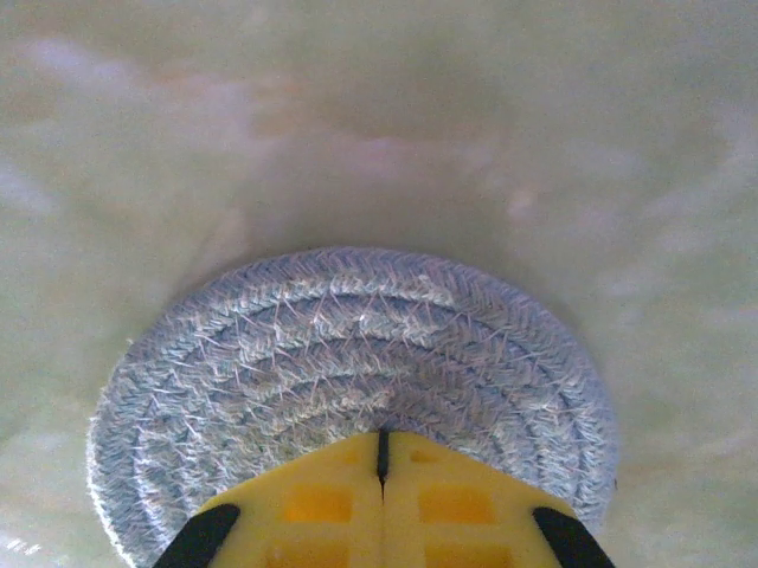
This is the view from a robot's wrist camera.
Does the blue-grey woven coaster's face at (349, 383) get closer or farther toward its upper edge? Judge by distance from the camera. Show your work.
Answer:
Normal (right, down, forward): x=0.02, y=0.32, z=-0.95
Result: Closer
